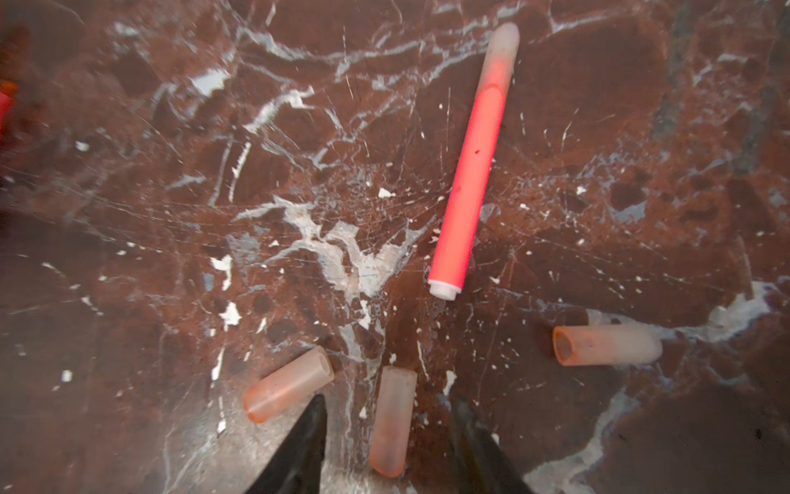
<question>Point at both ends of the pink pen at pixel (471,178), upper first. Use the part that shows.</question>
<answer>(508,22) and (442,299)</answer>
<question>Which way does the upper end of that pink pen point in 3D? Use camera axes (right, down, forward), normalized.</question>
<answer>[0.28, -0.94, 0.18]</answer>
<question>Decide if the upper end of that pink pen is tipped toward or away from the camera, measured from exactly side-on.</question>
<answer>away</answer>
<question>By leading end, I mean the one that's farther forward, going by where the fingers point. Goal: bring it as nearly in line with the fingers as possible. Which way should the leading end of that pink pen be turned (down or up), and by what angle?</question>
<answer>turn it 54 deg down</answer>
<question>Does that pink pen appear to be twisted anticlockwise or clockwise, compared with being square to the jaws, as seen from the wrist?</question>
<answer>clockwise</answer>
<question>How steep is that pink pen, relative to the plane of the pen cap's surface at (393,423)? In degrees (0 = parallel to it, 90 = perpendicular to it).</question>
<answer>0 deg</answer>
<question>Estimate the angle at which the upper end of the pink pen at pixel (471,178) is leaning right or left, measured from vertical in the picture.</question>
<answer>13 deg right</answer>
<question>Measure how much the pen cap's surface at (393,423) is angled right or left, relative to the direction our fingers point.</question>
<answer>4 deg left</answer>
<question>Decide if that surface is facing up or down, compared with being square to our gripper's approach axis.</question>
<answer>up</answer>
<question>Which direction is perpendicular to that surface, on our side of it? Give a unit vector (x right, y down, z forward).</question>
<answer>[-0.01, -0.19, -0.98]</answer>
